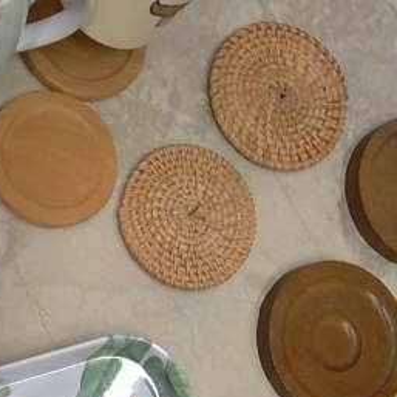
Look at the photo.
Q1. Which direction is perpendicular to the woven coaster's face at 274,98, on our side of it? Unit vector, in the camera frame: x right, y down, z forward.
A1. [0.55, -0.32, -0.77]

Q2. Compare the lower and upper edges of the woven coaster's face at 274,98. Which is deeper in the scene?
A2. upper

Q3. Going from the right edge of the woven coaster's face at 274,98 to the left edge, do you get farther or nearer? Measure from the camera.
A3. nearer

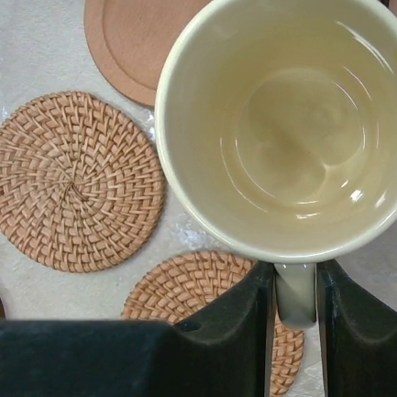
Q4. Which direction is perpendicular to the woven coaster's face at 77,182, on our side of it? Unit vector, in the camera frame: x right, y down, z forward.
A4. [-0.25, 0.04, -0.97]

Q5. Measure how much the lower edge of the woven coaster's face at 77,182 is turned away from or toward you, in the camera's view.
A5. 1 deg away

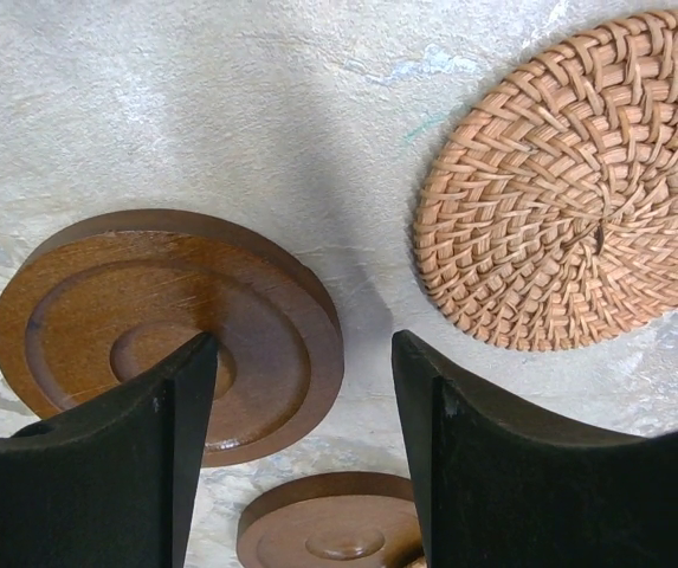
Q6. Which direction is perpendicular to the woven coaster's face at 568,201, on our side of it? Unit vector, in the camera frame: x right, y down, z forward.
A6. [0.09, 0.60, -0.80]

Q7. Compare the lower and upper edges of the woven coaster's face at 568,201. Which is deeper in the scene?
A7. lower

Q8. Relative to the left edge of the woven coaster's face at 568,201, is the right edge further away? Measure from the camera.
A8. yes

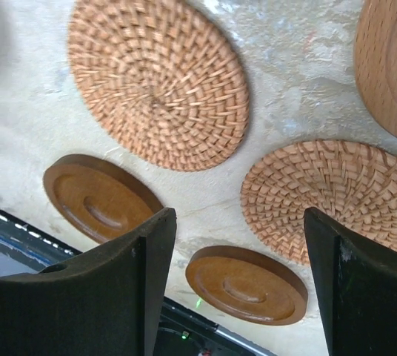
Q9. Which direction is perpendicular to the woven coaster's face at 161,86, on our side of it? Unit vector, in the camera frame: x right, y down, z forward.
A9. [-0.40, 0.64, -0.66]

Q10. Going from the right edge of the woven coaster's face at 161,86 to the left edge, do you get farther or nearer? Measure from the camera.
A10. farther

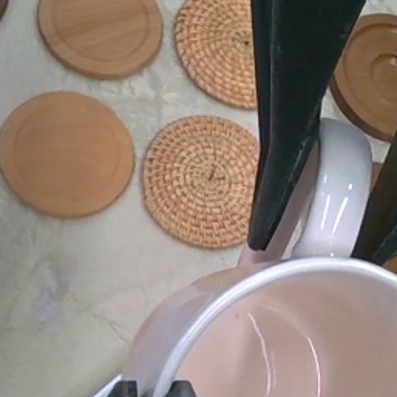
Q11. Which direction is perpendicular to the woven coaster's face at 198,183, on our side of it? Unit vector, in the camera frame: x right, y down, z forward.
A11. [0.23, -0.36, -0.90]

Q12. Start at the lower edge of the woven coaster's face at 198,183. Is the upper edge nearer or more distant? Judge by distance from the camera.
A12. more distant

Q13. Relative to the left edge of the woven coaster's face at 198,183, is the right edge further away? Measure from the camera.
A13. yes

